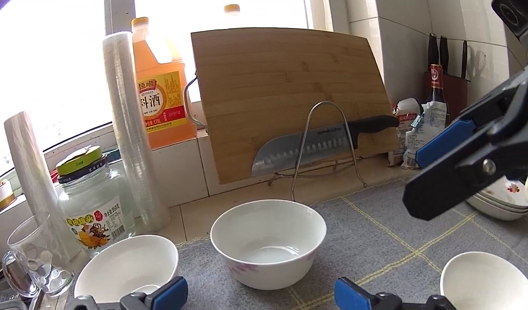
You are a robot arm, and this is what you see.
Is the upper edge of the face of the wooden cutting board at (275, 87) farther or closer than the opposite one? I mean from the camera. Farther
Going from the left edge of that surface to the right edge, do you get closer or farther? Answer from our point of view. Farther
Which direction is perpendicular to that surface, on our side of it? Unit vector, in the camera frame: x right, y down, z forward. [0.29, -0.15, -0.94]
